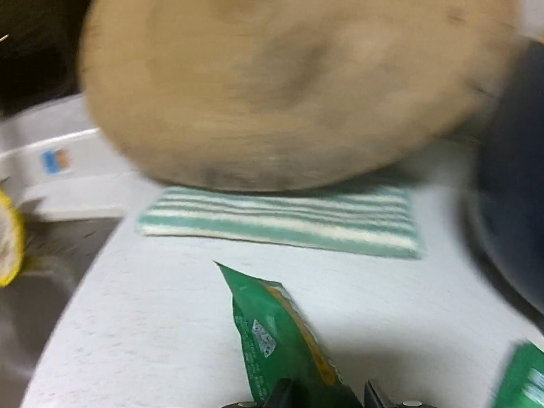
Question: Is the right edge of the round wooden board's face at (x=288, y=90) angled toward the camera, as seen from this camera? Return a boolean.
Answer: True

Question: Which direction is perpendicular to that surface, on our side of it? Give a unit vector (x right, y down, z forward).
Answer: x=-0.30, y=0.26, z=-0.92

